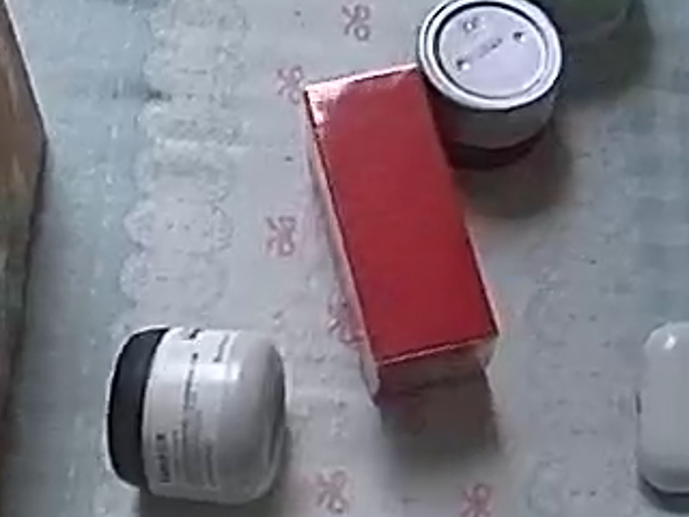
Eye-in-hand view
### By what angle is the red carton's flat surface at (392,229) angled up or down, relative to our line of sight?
23° up

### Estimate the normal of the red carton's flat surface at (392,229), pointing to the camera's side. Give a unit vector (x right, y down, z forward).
[-0.02, -0.38, -0.93]

